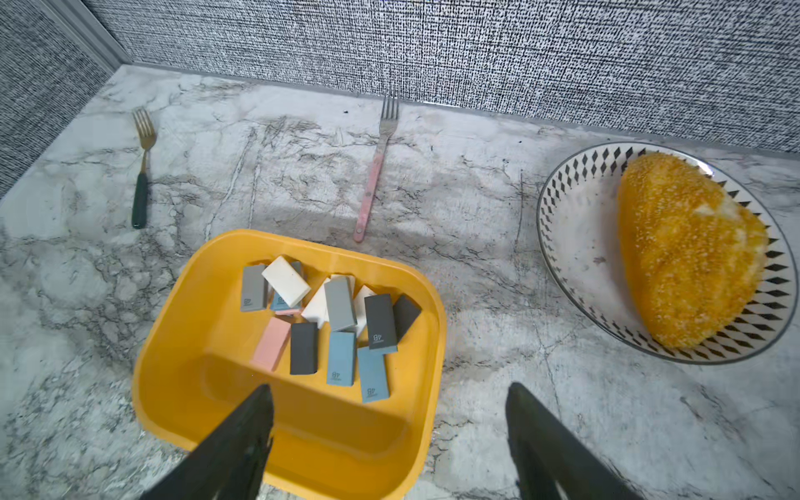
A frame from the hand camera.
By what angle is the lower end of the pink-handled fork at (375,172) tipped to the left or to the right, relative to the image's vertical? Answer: 15 deg to the left
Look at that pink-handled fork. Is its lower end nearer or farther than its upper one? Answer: Nearer
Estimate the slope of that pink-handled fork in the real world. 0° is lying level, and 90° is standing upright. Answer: 1 deg
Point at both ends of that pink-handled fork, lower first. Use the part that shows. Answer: (356,242) and (395,96)
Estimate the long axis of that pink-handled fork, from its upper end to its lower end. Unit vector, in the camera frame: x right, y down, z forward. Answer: (-0.18, 0.89, -0.42)
